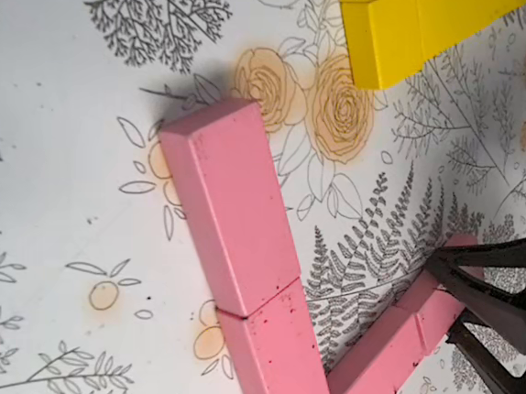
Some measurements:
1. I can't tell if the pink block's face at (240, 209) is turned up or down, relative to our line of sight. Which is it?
Down.
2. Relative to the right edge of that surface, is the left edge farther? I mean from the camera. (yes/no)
No.
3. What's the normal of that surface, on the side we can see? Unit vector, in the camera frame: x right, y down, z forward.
(0.64, 0.14, -0.75)
